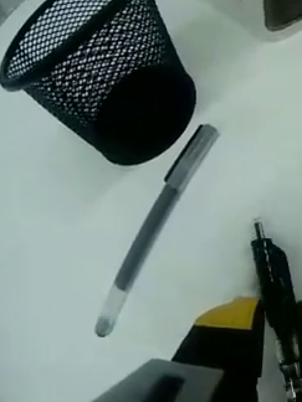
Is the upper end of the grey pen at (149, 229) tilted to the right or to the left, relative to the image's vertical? right
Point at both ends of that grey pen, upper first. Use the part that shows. (210, 125) and (101, 337)
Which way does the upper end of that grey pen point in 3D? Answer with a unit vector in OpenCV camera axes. x=0.50, y=-0.86, z=-0.07
